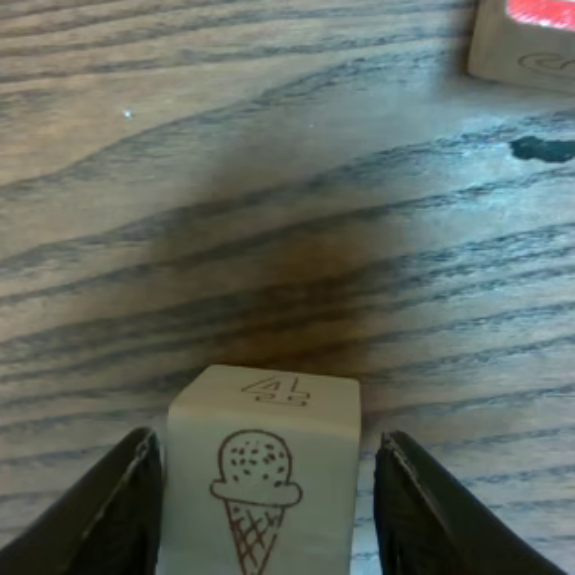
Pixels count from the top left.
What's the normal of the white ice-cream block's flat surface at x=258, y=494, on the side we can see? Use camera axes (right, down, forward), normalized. (-0.09, 0.09, -0.99)
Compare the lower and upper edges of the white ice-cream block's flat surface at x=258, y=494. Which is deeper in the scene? Lower.
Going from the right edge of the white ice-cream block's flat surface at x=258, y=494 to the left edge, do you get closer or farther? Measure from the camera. Farther.
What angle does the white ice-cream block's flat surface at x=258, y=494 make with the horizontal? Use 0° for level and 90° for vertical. 2 deg.
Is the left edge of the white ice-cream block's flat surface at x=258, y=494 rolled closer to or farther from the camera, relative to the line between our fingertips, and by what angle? Farther by 7 deg.
